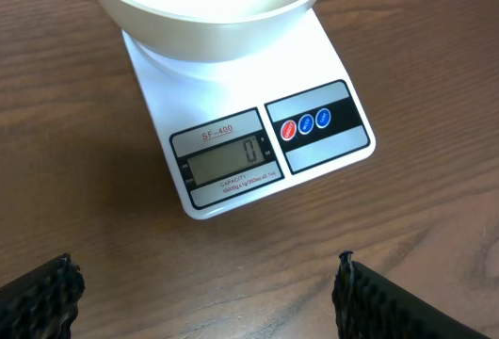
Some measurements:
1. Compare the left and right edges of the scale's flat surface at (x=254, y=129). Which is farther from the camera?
the right edge
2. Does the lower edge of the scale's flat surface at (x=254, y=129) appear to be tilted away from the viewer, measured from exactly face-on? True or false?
false
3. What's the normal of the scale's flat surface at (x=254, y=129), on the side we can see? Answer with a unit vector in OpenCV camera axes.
[0.21, -0.15, -0.97]
